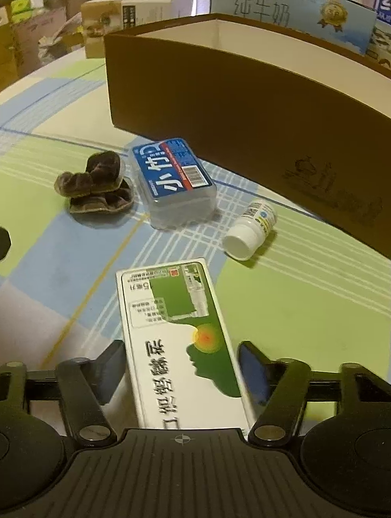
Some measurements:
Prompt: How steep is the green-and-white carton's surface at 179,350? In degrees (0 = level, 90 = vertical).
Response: 4 degrees

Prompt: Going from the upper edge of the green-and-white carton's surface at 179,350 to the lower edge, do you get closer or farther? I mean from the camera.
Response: Closer

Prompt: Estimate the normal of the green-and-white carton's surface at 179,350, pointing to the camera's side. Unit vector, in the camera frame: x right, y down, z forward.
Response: [0.05, -0.63, -0.78]

